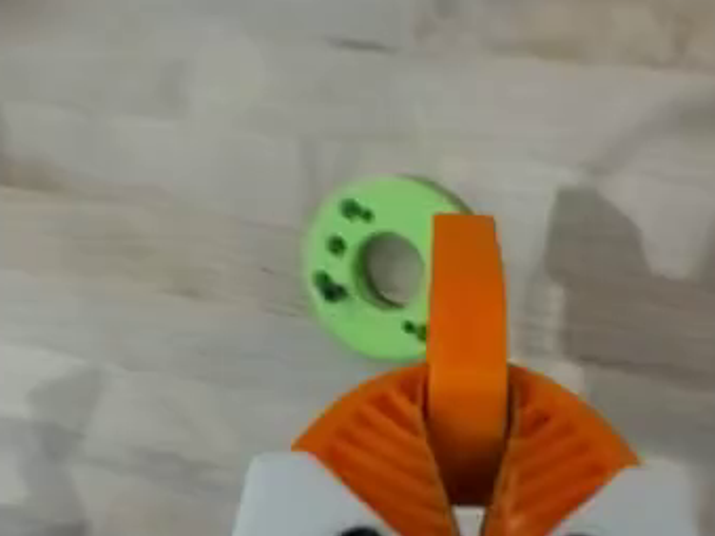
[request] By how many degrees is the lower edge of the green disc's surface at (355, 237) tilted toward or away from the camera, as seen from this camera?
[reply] Away by 3 deg
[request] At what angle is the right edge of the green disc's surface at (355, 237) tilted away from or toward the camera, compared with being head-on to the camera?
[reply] Toward by 21 deg
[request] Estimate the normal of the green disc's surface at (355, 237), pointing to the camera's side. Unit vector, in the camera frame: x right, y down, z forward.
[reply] (-0.36, 0.09, -0.93)
